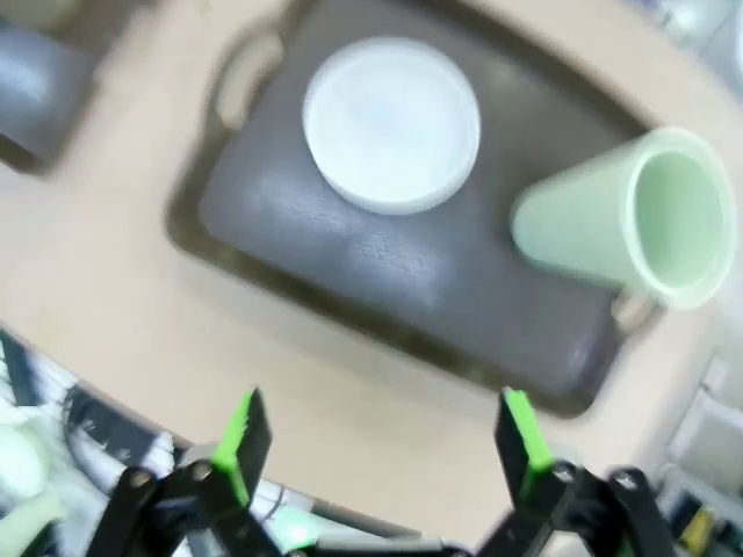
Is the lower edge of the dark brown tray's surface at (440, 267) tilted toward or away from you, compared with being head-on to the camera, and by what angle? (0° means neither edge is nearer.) Away from me by 3°.
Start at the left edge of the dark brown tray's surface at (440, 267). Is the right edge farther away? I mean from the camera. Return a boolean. True
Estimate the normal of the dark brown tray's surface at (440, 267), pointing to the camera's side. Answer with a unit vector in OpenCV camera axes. x=0.08, y=0.07, z=-0.99
